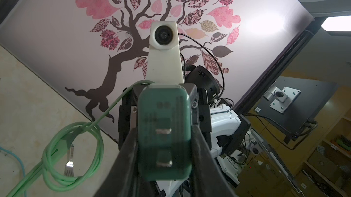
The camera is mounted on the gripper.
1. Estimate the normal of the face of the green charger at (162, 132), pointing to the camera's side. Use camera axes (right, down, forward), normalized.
(0.11, 0.07, -0.99)
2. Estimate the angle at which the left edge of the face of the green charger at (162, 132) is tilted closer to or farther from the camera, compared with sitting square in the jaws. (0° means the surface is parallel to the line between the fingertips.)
1 degree closer to the camera.
